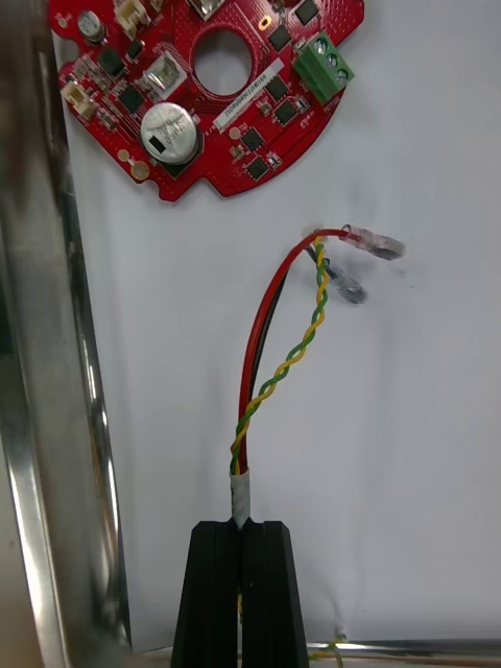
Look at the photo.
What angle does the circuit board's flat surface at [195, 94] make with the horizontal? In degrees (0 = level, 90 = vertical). 10°
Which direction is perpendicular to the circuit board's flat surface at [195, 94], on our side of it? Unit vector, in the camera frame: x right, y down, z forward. [0.08, 0.34, -0.94]
